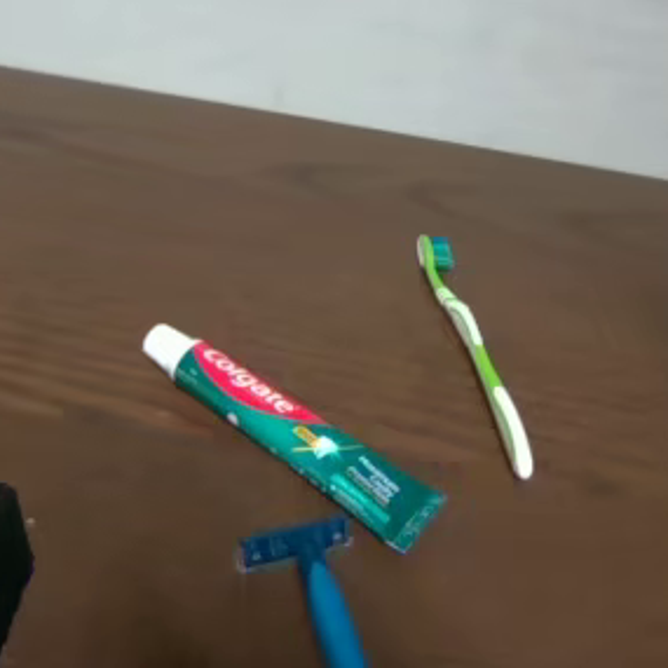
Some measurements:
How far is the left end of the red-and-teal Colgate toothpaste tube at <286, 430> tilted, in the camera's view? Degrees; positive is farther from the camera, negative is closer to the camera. 20
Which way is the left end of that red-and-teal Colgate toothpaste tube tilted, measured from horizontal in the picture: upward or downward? upward
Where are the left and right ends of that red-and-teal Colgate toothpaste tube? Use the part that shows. <149, 333> and <427, 527>
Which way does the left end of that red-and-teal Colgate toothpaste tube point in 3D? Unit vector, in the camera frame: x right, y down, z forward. (-0.80, -0.50, 0.34)
